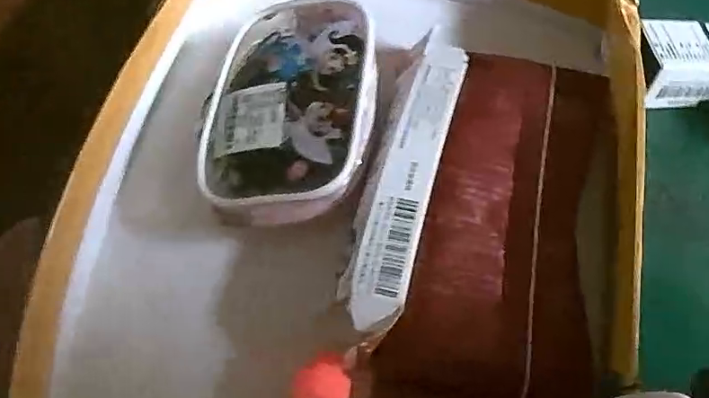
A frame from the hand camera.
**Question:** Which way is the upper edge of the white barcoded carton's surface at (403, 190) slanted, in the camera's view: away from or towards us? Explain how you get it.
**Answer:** Normal (right, down, forward): (-0.10, -0.47, -0.87)
Result: away from us

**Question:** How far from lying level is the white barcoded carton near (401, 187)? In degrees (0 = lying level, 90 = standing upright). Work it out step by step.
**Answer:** Ends: upper (449, 43); lower (366, 335)
Axis, lower to upper (right, down, forward): (0.27, -0.86, 0.44)
Up: (-0.08, -0.47, -0.88)
Result: 0°

